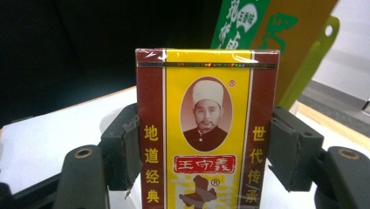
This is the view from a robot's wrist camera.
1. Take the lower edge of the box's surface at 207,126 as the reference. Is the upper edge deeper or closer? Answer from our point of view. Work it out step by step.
Normal (right, down, forward): [0.01, 0.24, -0.97]
Result: Closer
